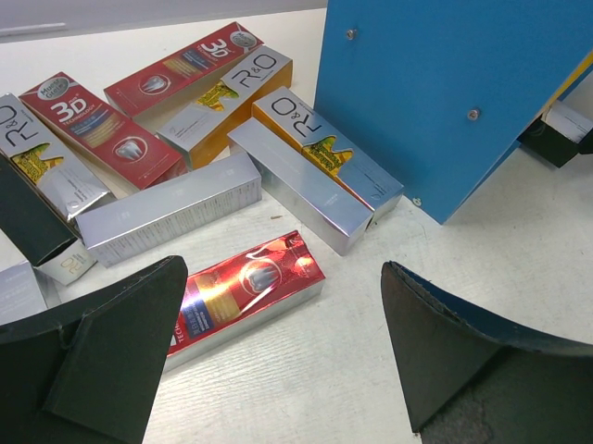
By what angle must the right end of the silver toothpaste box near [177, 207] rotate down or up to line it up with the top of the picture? turn it down by 23 degrees
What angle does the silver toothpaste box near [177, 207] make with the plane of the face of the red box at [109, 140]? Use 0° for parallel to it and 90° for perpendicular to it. 1 degree
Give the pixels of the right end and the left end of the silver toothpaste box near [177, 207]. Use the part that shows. [258, 172] and [86, 247]
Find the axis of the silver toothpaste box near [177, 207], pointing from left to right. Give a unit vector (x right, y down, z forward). x=0.86, y=-0.42, z=0.30
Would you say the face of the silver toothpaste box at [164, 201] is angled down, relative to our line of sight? no
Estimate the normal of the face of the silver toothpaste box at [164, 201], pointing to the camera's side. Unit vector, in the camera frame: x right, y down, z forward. x=0.08, y=-0.47, z=-0.88
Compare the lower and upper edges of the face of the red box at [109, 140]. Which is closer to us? the lower edge
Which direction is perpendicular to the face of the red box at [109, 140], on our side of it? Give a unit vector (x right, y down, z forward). x=0.05, y=-0.49, z=-0.87
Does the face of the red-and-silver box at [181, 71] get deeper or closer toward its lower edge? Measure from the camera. closer
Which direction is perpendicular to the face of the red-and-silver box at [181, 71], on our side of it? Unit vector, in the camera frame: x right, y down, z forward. x=0.08, y=-0.47, z=-0.88
